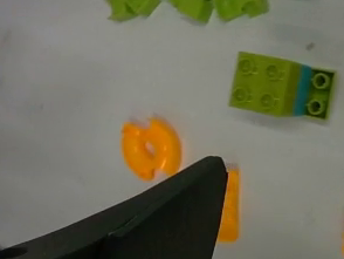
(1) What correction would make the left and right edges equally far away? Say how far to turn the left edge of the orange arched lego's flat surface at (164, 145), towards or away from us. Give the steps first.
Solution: Normal (right, down, forward): x=-0.55, y=0.02, z=-0.83
Result: turn it 34° towards us
